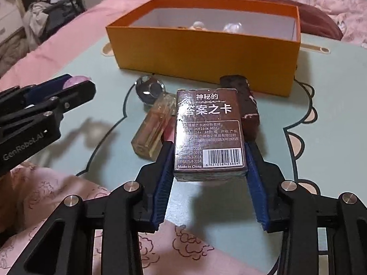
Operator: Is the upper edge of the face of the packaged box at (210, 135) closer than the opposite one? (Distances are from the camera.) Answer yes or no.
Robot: no
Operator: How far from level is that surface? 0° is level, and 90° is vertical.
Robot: 9°
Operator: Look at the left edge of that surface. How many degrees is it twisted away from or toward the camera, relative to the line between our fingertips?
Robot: 4° away from the camera
